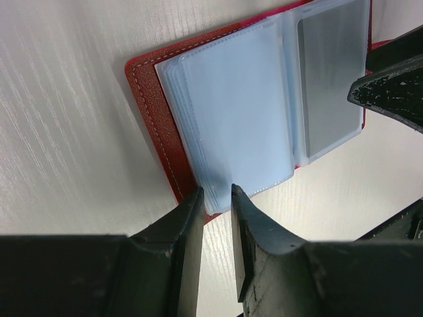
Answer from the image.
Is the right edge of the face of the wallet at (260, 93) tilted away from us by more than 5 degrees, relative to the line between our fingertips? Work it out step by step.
Normal (right, down, forward): x=0.44, y=0.37, z=-0.82
Line between the fingertips: x=1.00, y=0.00, z=-0.03
Result: yep
